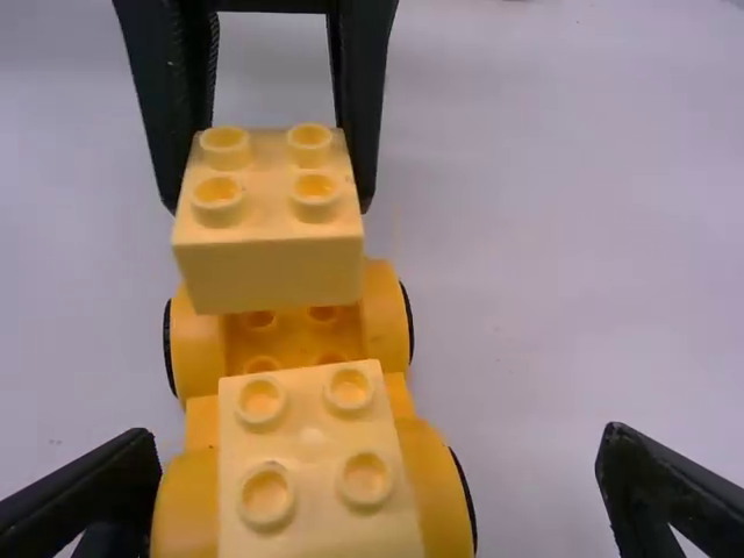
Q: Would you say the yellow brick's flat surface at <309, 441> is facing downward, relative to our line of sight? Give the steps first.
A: Normal (right, down, forward): (0.07, -0.67, -0.74)
Result: No
